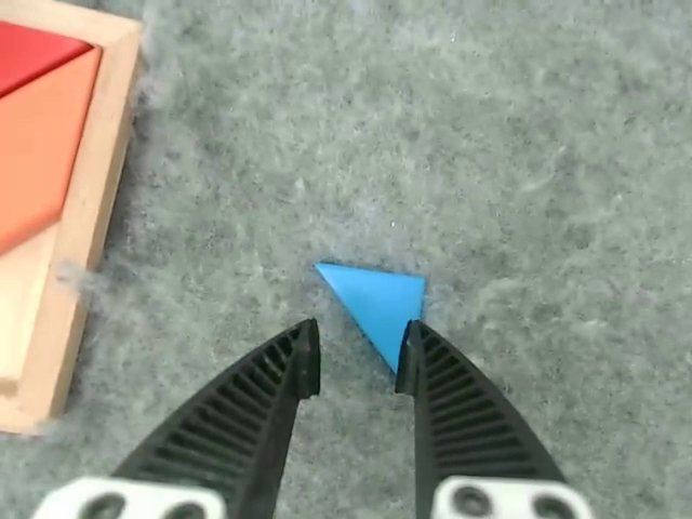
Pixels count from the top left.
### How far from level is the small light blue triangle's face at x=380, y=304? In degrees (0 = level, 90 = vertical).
12 deg.

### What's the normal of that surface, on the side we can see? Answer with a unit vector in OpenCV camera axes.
[-0.06, 0.02, -1.00]

